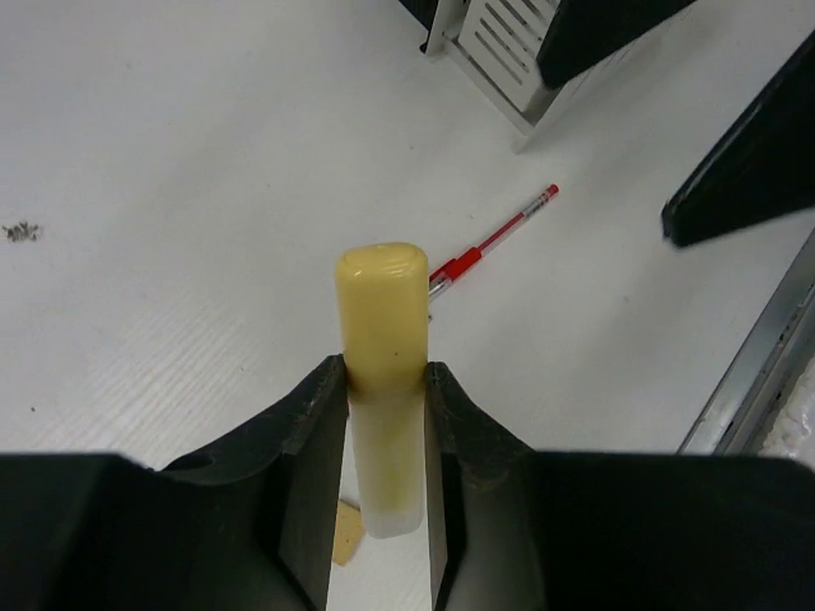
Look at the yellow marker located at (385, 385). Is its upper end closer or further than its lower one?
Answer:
Closer
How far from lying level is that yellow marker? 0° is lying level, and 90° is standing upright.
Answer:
49°
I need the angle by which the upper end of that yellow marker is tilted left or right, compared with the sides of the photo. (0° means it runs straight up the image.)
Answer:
1° left
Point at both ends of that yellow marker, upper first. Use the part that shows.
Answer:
(384, 244) and (387, 537)
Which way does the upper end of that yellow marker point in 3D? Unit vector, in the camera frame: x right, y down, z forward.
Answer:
(0.02, -0.80, -0.60)
